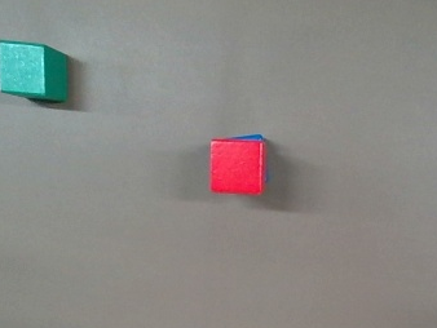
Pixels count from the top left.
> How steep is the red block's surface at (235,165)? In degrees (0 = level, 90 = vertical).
5 degrees
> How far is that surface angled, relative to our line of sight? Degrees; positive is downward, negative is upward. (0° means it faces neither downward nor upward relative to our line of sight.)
-2
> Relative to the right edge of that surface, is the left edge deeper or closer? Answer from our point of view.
Deeper
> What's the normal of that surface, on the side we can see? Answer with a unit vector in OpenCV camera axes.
(-0.24, -0.03, -0.97)
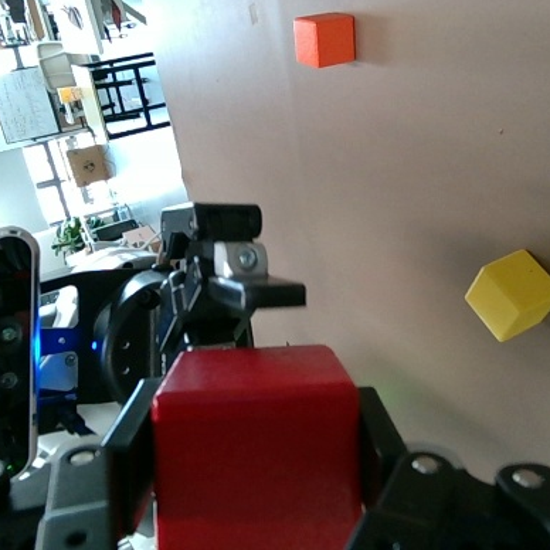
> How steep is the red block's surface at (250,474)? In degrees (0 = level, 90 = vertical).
67 degrees
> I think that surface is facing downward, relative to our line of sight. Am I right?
Yes
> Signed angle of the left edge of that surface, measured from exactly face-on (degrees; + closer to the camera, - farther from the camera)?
-2
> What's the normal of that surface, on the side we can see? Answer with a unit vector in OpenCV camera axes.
(0.00, 0.29, -0.96)
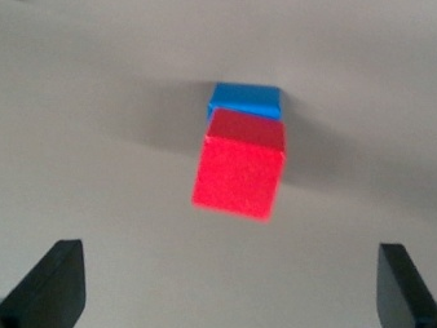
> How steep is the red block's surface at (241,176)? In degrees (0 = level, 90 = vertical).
2 degrees
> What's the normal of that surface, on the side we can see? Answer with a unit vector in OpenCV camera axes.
(-0.14, 0.44, -0.89)
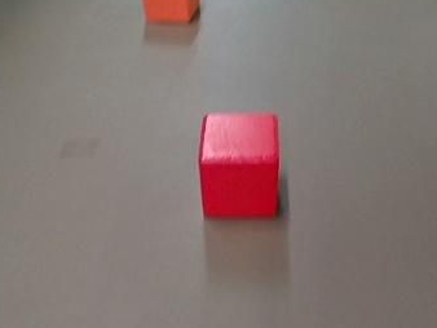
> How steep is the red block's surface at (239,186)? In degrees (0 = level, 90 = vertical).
86 degrees
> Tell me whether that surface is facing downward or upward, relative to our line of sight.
Down
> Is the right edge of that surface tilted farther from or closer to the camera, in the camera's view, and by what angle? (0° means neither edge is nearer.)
0 degrees
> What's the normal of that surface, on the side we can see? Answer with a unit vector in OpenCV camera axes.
(-0.03, 0.55, -0.83)
